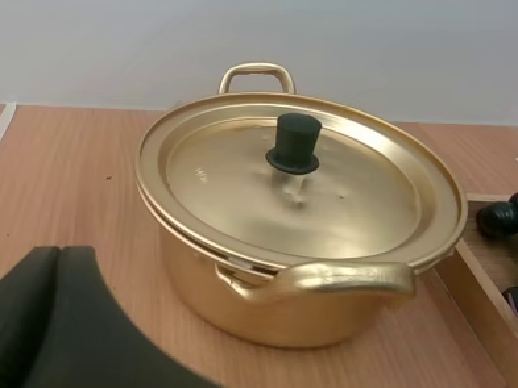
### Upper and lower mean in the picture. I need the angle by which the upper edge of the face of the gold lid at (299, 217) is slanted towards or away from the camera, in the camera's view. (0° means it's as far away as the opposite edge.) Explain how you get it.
Normal (right, down, forward): [0.16, -0.81, -0.56]
Result: 54 degrees away.

